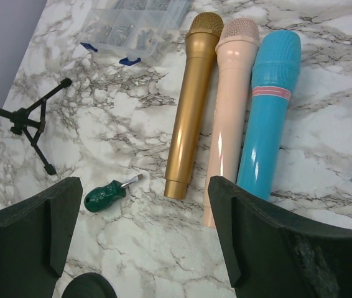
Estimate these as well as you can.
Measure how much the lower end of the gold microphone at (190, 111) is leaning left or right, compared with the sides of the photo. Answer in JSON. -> {"direction": "left", "degrees": 11}
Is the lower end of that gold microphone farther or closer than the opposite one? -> closer
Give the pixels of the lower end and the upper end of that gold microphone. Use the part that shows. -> (172, 198) and (209, 12)
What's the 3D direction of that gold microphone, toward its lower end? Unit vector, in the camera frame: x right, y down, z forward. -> [-0.19, 0.98, -0.10]
